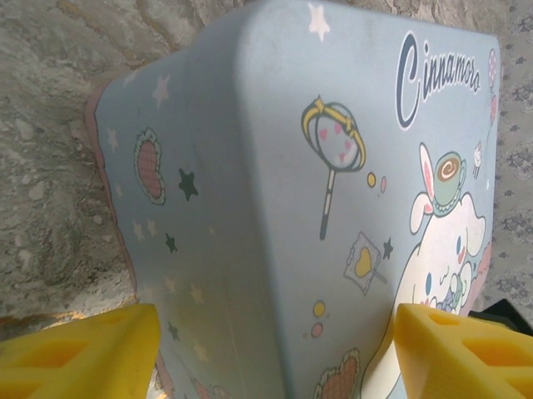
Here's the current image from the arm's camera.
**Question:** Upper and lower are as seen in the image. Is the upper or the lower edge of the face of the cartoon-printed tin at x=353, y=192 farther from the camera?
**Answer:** The lower edge

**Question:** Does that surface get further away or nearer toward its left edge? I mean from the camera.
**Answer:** Nearer

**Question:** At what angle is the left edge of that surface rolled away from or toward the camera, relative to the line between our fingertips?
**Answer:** Toward the camera by 46 degrees

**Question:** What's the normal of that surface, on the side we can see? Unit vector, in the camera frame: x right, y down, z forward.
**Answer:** (0.70, 0.09, -0.71)

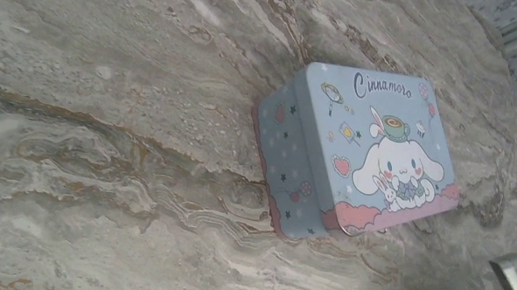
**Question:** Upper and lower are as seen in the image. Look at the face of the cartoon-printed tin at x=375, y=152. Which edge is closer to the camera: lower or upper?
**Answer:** The lower edge

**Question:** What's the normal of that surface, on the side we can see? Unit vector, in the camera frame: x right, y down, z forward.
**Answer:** (0.57, -0.28, -0.78)

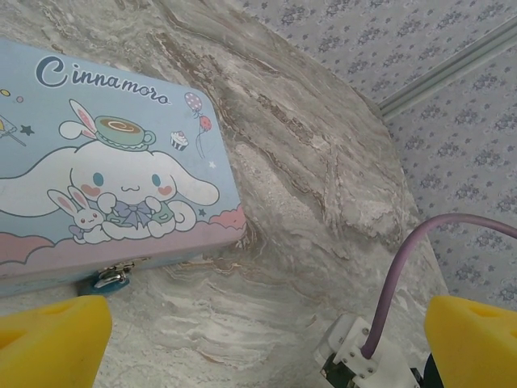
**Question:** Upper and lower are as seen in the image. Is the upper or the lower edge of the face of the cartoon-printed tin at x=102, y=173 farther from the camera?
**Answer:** The upper edge

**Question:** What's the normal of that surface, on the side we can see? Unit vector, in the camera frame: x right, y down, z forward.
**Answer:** (0.66, -0.38, -0.65)

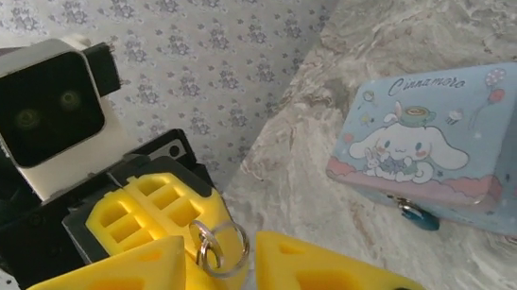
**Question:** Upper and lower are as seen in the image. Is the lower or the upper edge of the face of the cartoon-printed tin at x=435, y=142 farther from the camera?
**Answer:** The upper edge

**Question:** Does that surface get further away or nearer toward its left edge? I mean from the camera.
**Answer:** Further away

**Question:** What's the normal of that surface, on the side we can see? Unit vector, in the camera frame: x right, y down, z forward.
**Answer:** (-0.76, -0.45, -0.48)

